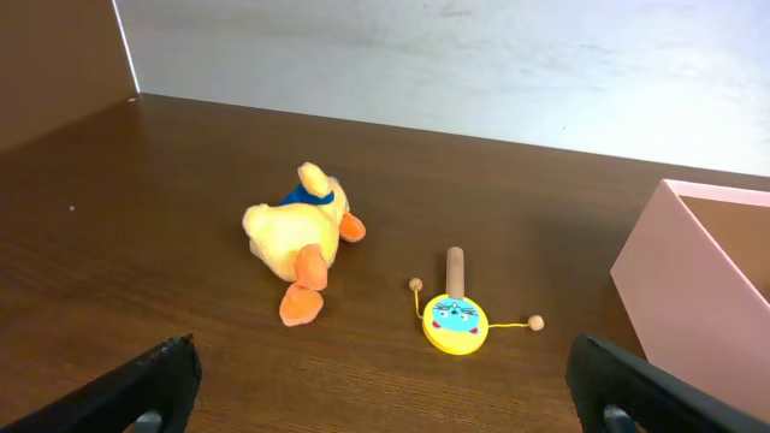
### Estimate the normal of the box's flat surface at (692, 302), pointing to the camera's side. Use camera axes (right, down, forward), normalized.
[-0.98, -0.15, 0.11]

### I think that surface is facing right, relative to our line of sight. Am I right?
No

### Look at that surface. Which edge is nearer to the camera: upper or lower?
Lower

